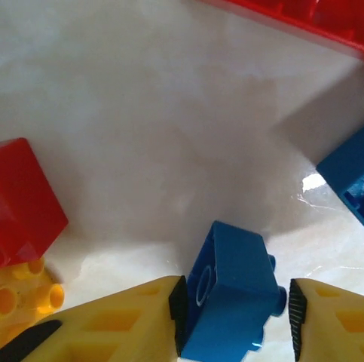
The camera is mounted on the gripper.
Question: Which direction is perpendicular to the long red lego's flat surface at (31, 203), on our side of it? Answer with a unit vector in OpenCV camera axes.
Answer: (0.95, -0.16, -0.27)

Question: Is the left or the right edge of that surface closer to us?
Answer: the left edge

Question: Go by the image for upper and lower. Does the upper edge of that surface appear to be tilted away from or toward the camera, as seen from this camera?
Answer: away from the camera

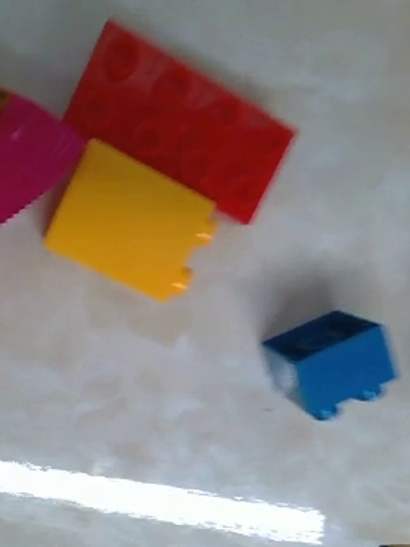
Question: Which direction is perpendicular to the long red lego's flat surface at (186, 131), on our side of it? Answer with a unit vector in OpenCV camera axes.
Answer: (0.32, 0.13, -0.94)

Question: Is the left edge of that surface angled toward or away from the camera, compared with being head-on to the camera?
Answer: toward the camera

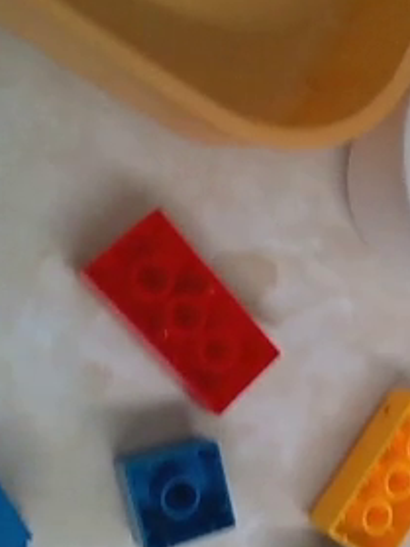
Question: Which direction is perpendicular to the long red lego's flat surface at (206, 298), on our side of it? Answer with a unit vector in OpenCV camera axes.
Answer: (0.28, -0.04, -0.96)

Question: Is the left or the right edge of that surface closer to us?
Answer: the left edge

